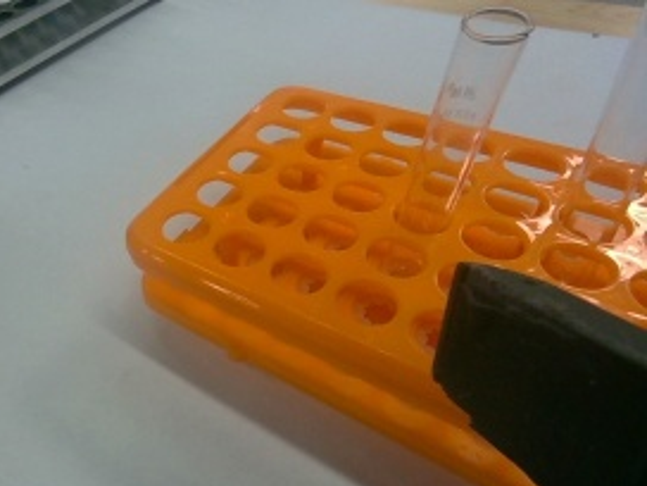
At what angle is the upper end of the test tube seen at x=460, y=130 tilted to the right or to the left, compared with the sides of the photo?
18° right
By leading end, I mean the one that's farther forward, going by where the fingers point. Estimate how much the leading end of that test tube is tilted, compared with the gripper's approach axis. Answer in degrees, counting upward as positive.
-49
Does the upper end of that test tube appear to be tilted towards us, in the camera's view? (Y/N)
Y
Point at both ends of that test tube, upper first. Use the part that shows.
x=501, y=9 and x=426, y=234
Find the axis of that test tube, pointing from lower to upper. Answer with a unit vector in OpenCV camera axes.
x=0.02, y=-0.57, z=-0.82
